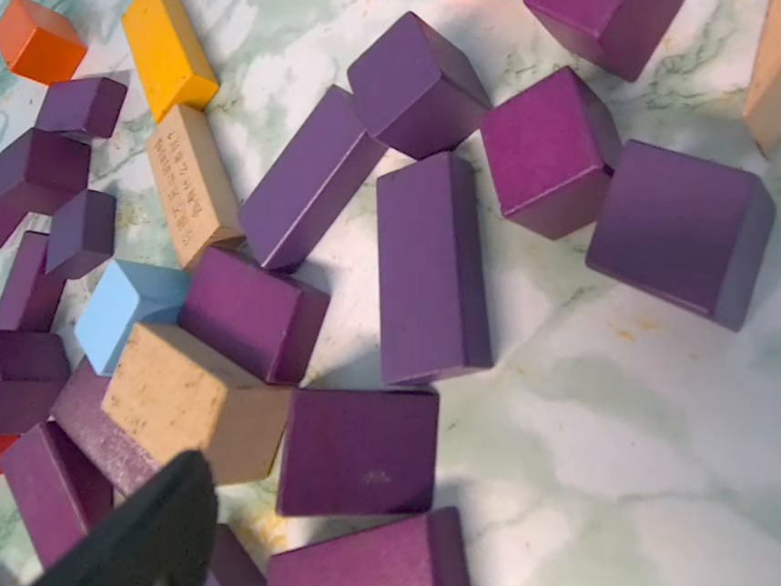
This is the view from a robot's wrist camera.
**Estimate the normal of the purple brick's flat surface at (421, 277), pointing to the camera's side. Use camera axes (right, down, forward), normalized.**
[-0.62, -0.16, -0.77]

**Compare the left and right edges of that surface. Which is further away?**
Left.

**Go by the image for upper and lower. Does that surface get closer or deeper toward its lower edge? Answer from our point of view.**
Closer.

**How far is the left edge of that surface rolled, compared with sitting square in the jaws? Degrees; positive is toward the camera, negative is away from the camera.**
-29

